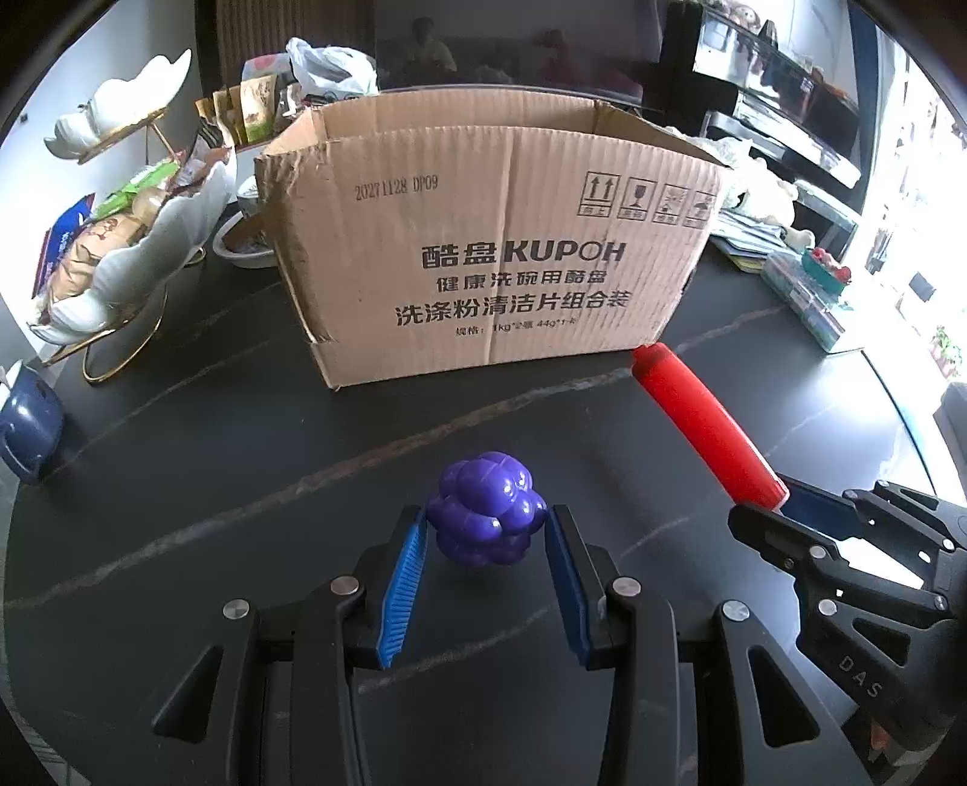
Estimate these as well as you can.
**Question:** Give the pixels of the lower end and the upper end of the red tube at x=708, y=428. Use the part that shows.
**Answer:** x=771, y=514 and x=637, y=347

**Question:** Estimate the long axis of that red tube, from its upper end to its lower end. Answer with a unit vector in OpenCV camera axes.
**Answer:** (0.47, 0.71, -0.52)

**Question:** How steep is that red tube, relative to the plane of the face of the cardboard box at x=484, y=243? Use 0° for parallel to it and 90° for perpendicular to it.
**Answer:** 74 degrees

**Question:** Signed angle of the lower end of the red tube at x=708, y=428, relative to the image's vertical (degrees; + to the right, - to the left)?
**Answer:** 39

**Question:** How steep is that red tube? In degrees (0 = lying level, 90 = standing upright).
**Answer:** 0 degrees

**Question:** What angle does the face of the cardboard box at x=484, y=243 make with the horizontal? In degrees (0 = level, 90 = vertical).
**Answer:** 88 degrees

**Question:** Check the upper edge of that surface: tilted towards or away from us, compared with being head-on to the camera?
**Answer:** towards us

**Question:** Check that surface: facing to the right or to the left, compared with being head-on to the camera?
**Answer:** to the right

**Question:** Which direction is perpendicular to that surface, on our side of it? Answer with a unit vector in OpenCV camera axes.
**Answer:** (0.21, 0.80, -0.56)

